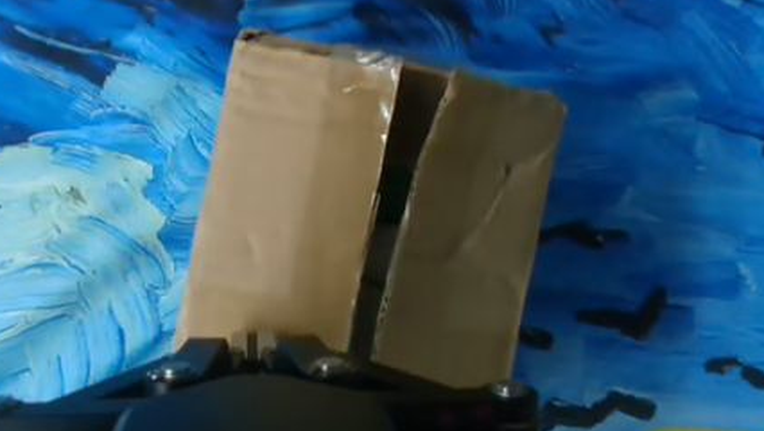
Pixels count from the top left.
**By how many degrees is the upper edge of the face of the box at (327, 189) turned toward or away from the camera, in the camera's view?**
toward the camera by 3 degrees

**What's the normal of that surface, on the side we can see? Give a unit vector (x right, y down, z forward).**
[0.02, 0.09, -1.00]

